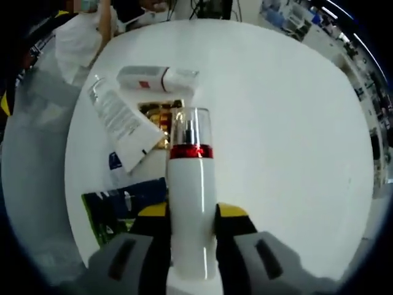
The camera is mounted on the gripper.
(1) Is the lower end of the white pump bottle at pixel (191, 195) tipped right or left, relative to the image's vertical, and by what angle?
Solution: Right by 3 degrees.
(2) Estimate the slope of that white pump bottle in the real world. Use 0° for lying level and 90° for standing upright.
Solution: 5 degrees.
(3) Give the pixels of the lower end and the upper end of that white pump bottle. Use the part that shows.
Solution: (197, 280) and (187, 107)
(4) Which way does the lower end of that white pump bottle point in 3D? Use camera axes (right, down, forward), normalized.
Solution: [0.06, 0.95, -0.30]
